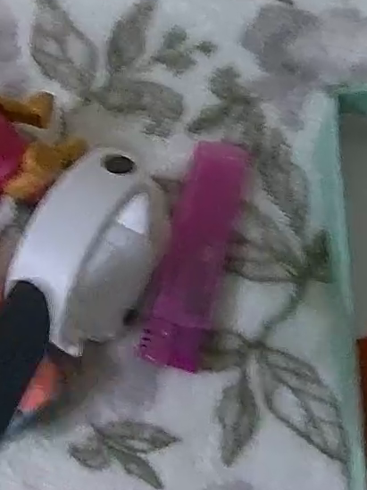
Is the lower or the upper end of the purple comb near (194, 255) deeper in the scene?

upper

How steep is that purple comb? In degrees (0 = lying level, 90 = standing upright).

3 degrees

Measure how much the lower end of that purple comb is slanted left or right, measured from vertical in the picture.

16 degrees left

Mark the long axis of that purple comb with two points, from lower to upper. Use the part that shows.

(164, 366) and (226, 143)

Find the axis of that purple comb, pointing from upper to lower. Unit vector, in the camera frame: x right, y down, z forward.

x=-0.27, y=0.91, z=-0.31

